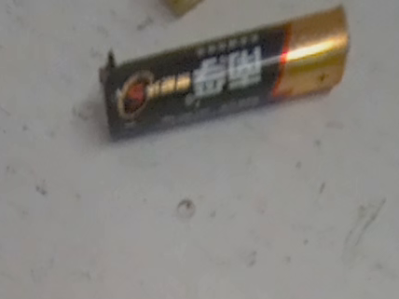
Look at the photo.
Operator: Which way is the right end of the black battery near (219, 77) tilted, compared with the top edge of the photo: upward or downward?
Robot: Up
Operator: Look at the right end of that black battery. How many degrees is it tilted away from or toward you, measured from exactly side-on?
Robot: Away by 6 degrees
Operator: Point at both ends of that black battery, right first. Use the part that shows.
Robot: (347, 48) and (103, 105)
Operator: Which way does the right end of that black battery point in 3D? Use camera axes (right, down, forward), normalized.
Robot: x=0.99, y=-0.12, z=0.08
